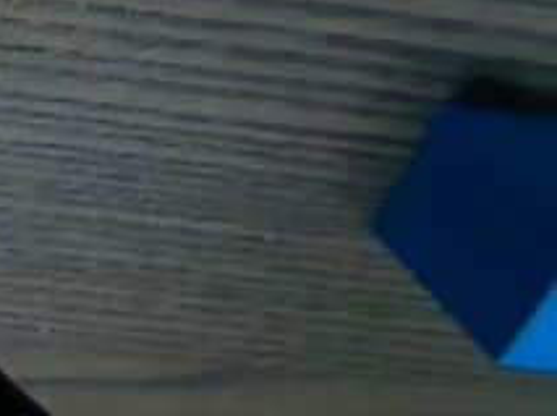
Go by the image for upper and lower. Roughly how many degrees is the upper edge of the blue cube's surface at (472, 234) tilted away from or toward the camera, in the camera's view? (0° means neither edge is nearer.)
away by 4 degrees
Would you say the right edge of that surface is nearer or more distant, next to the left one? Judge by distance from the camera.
nearer
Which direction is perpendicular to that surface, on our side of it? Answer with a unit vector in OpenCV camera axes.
(-0.82, -0.07, -0.57)
